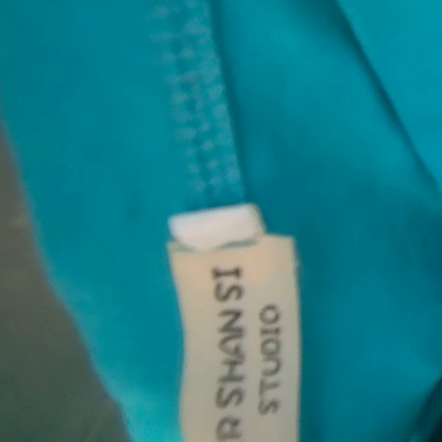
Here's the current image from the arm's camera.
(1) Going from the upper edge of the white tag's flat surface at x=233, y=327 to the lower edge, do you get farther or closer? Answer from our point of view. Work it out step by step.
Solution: Normal (right, down, forward): x=-0.22, y=0.56, z=-0.80
Result: Farther.
